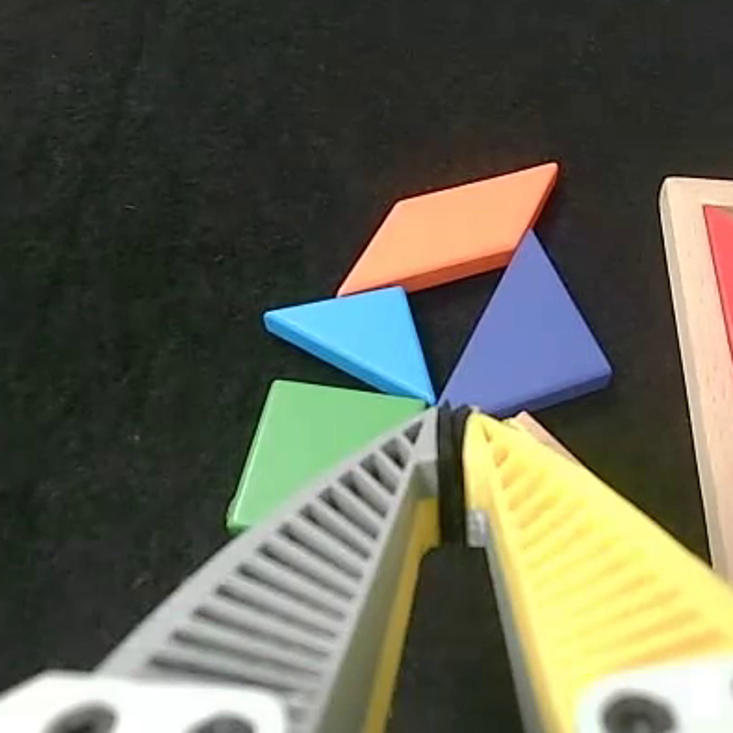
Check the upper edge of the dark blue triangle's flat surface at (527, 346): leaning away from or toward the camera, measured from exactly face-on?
Away from the camera.

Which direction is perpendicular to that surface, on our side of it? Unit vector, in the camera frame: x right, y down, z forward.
[-0.04, -0.49, -0.87]

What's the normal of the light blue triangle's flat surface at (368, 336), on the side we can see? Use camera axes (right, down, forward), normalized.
[-0.07, -0.49, -0.87]

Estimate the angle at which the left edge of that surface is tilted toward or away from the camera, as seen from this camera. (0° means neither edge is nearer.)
4° away from the camera.

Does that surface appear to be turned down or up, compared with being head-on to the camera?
Up.

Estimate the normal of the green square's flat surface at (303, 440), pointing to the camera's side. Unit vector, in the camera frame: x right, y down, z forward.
[-0.05, -0.51, -0.86]

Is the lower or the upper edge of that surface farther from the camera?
The upper edge.

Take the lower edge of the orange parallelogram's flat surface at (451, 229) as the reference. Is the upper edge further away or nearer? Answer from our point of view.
Further away.

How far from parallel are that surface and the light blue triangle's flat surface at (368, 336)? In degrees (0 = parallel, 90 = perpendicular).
4°.

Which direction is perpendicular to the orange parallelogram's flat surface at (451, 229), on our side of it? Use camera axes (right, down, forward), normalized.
[-0.08, -0.55, -0.83]

